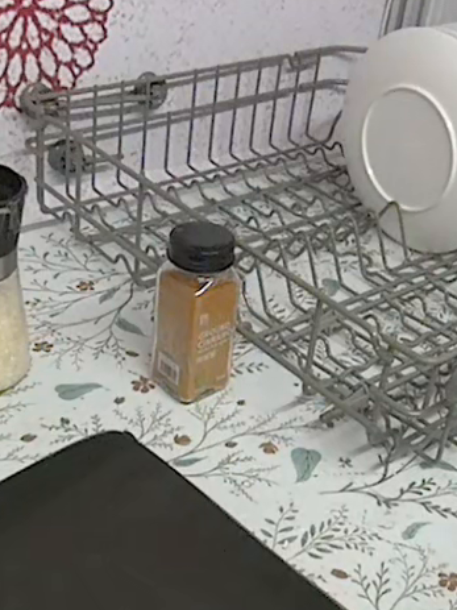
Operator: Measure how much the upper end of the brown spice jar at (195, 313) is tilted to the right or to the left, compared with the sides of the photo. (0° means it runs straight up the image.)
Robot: 3° right
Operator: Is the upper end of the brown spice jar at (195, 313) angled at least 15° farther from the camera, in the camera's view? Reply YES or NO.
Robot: NO
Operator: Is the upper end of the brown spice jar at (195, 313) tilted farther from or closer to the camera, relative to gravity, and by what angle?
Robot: 5° farther
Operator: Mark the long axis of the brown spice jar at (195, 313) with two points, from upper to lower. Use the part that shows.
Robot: (200, 222) and (191, 403)
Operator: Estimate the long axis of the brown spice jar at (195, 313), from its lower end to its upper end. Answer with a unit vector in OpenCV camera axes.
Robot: [0.06, -0.90, -0.43]
